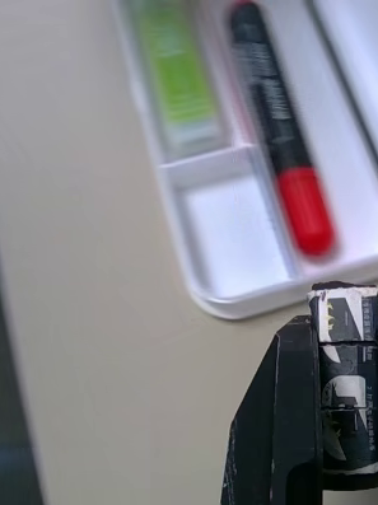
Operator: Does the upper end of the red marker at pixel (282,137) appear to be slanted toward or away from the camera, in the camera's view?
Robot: away
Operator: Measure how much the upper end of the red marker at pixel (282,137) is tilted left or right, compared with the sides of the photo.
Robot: left by 18°
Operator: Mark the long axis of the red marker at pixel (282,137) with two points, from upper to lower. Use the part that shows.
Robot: (237,1) and (322,255)
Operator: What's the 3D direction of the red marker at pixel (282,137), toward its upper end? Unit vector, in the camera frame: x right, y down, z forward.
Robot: x=-0.22, y=-0.89, z=0.40
